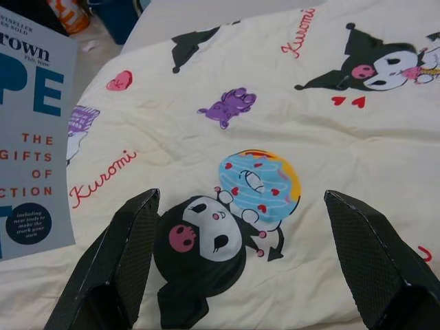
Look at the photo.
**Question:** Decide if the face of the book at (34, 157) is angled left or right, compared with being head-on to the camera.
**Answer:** Right.

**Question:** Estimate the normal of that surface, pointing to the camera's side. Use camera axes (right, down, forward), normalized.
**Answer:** [0.82, -0.03, -0.58]

